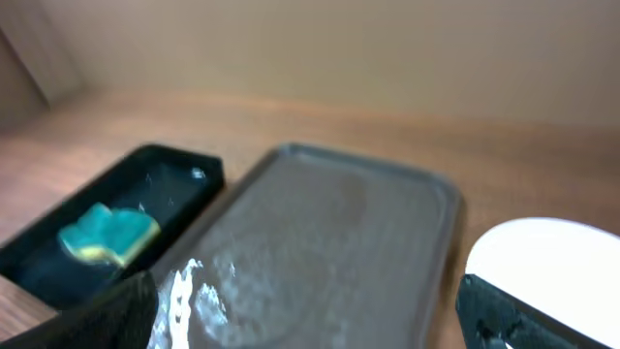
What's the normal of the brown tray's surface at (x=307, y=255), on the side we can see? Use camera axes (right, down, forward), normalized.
(-0.09, -0.77, -0.63)

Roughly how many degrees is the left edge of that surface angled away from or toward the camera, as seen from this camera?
7° away

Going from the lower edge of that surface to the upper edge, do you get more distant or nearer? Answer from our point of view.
more distant

